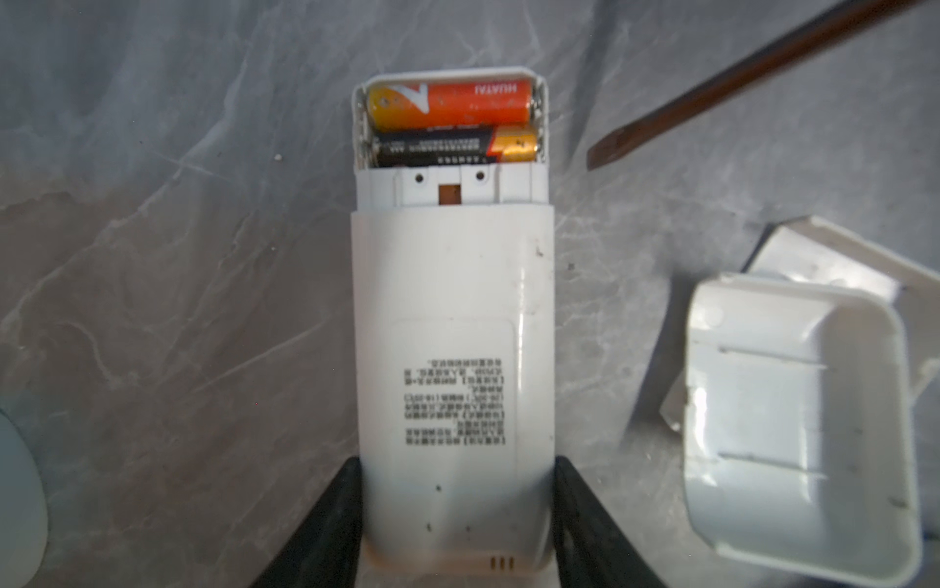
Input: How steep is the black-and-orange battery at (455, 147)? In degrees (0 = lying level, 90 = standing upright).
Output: 9 degrees
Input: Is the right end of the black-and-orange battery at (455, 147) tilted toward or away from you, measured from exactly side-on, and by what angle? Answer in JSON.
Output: {"direction": "toward", "degrees": 4}
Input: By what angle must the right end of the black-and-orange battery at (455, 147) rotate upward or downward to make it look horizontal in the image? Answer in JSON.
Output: {"turn": "down", "degrees": 3}
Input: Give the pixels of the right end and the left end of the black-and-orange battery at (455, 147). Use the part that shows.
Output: (538, 143) and (373, 150)
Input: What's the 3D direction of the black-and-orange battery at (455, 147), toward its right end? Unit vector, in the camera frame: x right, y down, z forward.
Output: (1.00, -0.01, -0.04)
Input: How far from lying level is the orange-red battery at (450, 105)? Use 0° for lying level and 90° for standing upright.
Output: 11 degrees
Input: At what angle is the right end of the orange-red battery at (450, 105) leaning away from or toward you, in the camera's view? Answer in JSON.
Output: {"direction": "toward", "degrees": 3}
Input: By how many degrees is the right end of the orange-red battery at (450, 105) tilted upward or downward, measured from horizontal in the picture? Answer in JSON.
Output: {"direction": "up", "degrees": 2}
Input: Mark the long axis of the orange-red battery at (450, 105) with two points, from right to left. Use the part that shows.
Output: (532, 103) and (368, 108)
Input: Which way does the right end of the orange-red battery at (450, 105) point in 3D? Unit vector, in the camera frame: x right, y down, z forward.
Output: (1.00, -0.01, -0.01)
